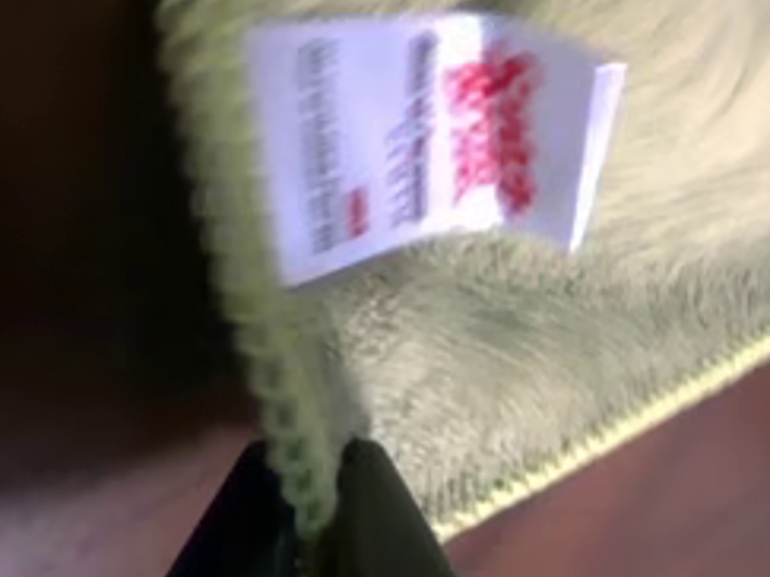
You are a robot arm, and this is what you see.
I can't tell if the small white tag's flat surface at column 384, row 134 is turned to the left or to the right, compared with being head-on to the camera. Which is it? To the right.
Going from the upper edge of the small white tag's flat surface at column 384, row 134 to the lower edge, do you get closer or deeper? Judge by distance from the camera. Deeper.
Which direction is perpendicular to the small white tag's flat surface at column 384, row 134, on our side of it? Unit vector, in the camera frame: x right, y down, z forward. [0.64, 0.47, -0.60]
